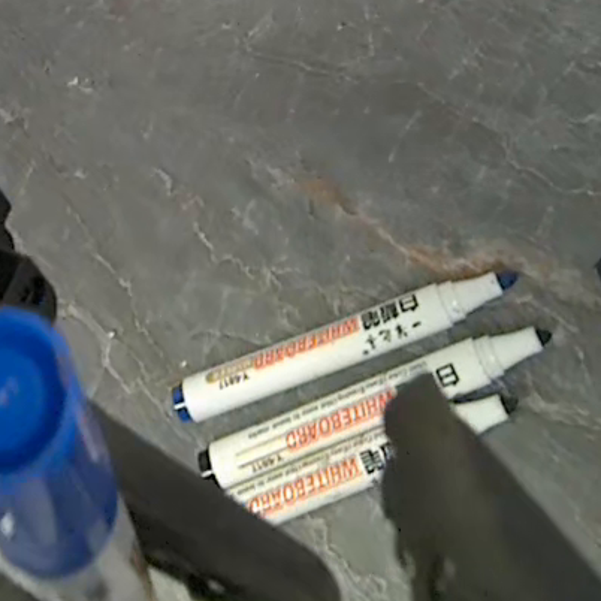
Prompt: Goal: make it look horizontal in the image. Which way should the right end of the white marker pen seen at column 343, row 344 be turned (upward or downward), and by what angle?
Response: Turn it 21° down

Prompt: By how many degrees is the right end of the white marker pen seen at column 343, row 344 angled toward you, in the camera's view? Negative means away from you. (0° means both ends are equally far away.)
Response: 11

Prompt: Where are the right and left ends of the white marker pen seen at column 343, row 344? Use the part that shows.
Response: column 518, row 277 and column 173, row 409

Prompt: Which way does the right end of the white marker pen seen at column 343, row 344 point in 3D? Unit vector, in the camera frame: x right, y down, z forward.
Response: (0.91, -0.36, -0.20)

